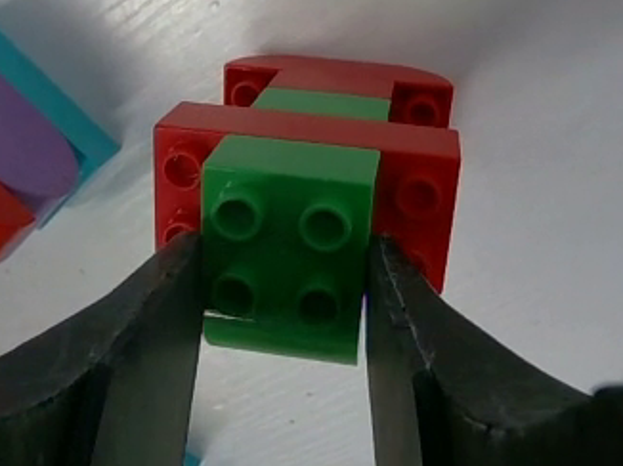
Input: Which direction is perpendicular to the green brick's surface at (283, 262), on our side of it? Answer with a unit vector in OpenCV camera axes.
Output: x=-0.12, y=0.33, z=-0.94
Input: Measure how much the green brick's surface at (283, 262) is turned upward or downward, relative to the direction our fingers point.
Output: 36 deg up
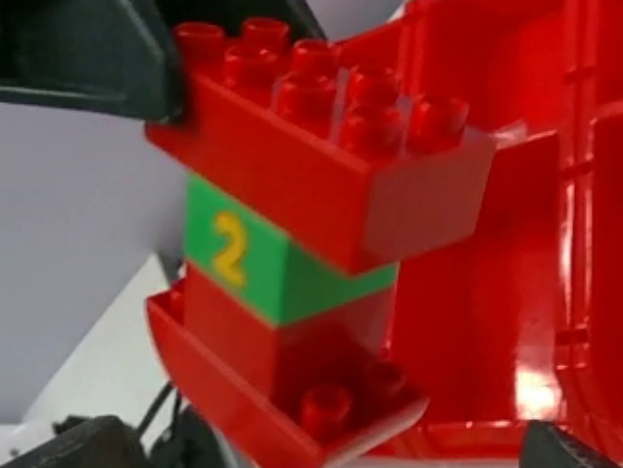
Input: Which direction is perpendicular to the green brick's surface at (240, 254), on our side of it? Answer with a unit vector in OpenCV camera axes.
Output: x=-0.75, y=0.21, z=-0.62
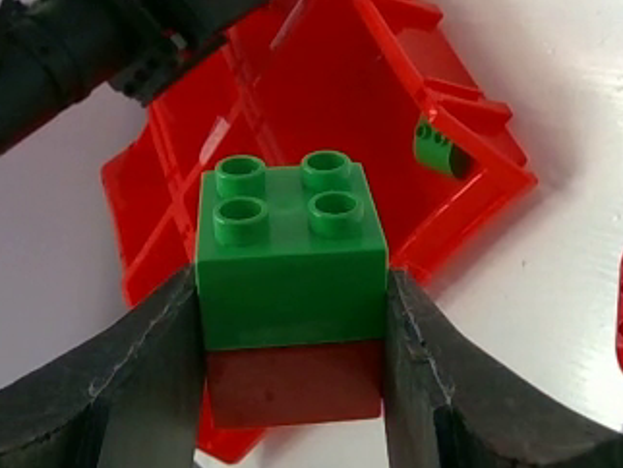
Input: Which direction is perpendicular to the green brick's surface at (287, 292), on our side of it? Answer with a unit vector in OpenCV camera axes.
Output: x=0.05, y=0.45, z=-0.89
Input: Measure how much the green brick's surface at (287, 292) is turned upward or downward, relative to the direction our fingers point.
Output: 27 deg up
